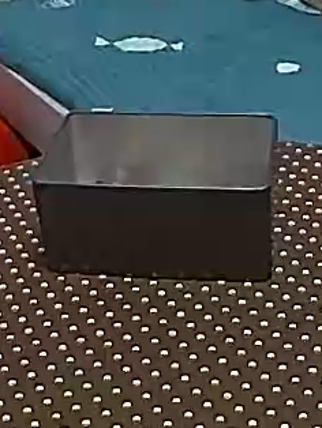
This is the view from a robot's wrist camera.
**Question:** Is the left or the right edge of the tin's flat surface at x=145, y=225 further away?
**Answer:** the left edge

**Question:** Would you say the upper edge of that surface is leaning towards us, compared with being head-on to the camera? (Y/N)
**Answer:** Y

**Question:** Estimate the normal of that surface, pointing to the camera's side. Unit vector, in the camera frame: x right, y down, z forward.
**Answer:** [-0.16, 0.57, -0.80]

